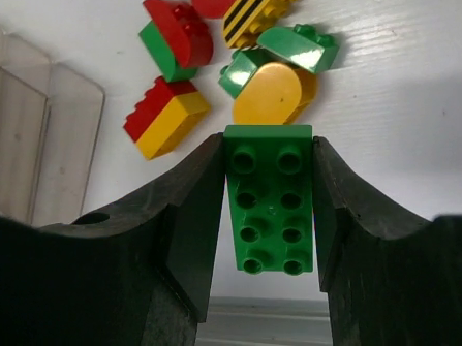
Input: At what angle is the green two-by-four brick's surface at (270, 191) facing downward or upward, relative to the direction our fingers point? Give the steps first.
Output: Normal (right, down, forward): [-0.18, 0.54, -0.83]
Fingers: [0.08, -0.87, 0.48]
Result: 28° up.
